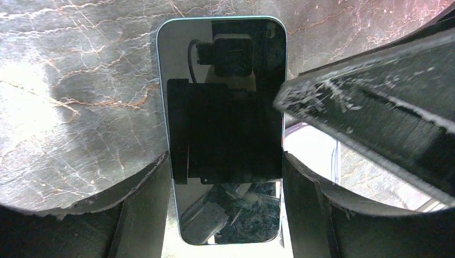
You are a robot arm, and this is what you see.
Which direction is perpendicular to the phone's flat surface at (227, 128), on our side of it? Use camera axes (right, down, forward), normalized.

x=0.02, y=0.24, z=-0.97

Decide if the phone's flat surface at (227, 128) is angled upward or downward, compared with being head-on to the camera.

downward

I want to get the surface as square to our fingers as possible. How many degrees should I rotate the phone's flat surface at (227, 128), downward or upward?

turn it 36 deg downward

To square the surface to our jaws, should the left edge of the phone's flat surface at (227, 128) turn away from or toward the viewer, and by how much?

turn it 2 deg away from the viewer

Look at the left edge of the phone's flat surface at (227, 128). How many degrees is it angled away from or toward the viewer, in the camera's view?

1 deg toward the viewer

